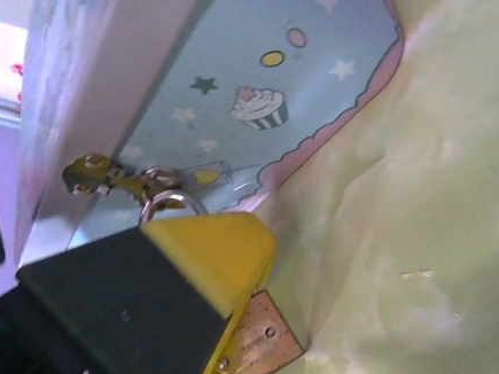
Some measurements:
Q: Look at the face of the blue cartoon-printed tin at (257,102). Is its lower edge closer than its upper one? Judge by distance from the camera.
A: nope
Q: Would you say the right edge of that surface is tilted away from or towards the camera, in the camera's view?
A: away from the camera
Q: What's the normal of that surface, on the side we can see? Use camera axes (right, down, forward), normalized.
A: x=0.12, y=0.86, z=-0.50
